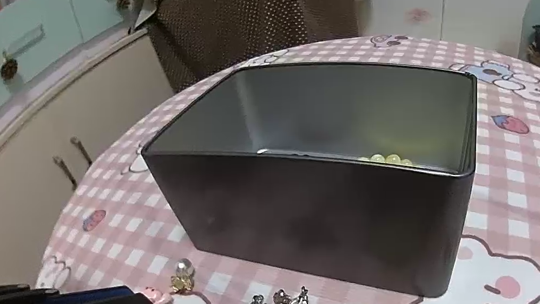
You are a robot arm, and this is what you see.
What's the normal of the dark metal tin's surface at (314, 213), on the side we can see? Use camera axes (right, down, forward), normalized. x=-0.44, y=0.56, z=-0.70
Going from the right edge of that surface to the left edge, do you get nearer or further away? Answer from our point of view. further away
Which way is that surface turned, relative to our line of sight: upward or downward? downward
